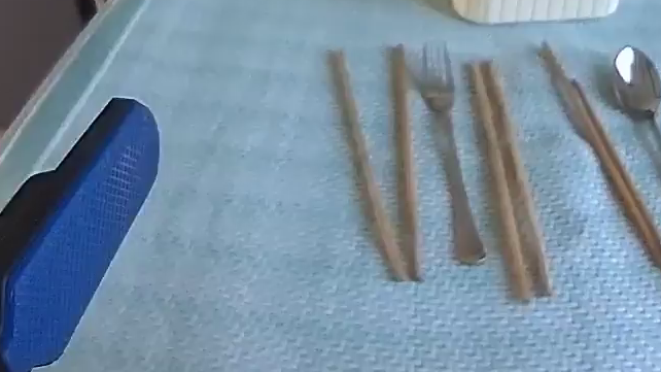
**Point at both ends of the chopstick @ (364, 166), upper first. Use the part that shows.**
(333, 50) and (397, 281)

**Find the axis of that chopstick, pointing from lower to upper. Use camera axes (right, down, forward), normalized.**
(-0.14, -0.73, 0.67)

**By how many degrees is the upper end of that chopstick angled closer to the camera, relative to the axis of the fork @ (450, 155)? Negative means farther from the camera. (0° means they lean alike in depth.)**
1

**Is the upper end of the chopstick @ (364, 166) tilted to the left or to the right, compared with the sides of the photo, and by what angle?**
15 degrees to the left

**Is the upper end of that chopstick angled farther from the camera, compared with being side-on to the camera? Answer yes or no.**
yes

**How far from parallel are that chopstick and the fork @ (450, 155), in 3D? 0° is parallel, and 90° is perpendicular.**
9 degrees

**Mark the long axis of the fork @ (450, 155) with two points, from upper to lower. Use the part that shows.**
(429, 46) and (471, 264)

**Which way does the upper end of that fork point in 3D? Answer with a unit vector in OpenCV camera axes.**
(0.01, -0.74, 0.67)

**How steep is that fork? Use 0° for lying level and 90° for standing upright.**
1 degree

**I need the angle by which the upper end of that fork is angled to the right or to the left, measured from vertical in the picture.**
11 degrees to the left

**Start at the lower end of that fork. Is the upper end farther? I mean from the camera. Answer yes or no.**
yes

